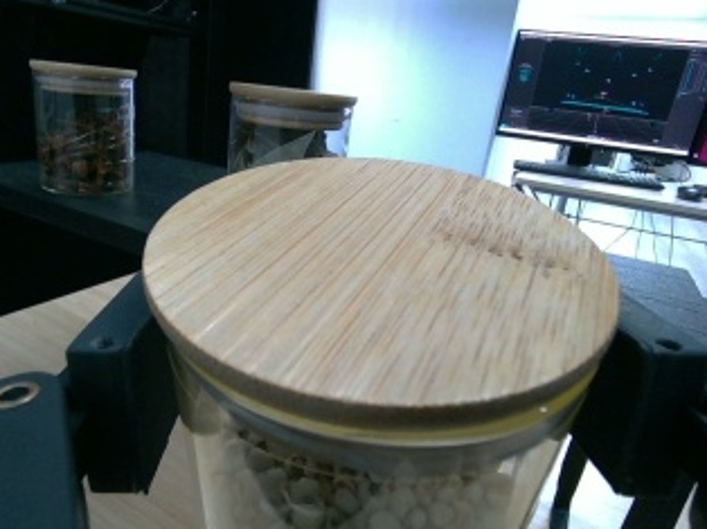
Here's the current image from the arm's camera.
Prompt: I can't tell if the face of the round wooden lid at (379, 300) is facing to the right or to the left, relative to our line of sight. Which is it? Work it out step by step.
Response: Normal (right, down, forward): [0.07, -0.84, -0.54]
Result: right

